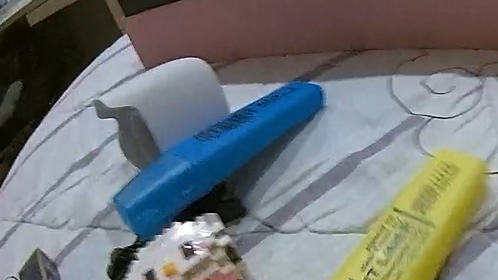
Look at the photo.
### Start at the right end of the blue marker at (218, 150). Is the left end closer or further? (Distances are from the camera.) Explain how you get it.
Ends: left (124, 221); right (320, 86)
Axis, right to left (right, down, forward): (-0.74, 0.47, -0.48)
Result: closer

